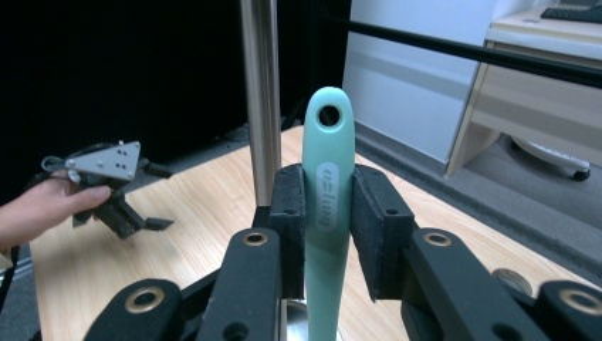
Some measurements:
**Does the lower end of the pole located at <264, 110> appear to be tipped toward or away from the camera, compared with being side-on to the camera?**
away

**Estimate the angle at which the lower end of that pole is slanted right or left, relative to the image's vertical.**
1 degree right

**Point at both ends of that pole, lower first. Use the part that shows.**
<266, 209> and <262, 0>

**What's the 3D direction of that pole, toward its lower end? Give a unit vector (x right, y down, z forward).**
[-0.04, 0.85, 0.52]

